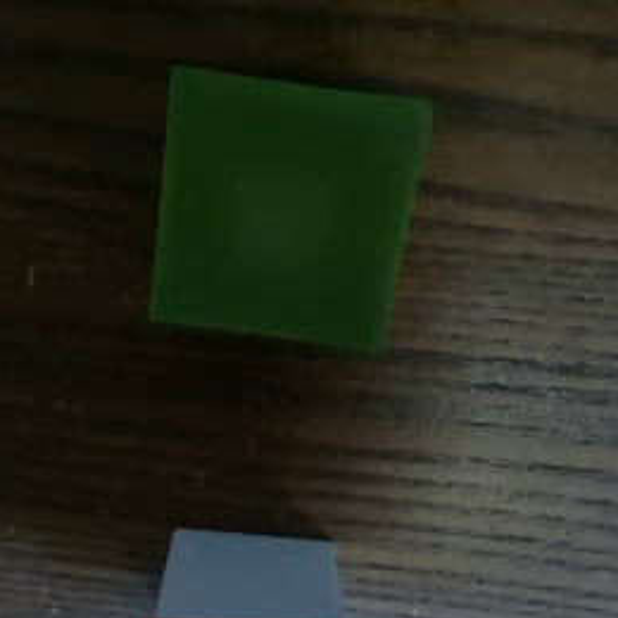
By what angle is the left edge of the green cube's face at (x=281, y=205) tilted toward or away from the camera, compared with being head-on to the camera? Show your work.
Normal (right, down, forward): x=0.07, y=0.21, z=-0.97
Result: Toward the camera by 2°

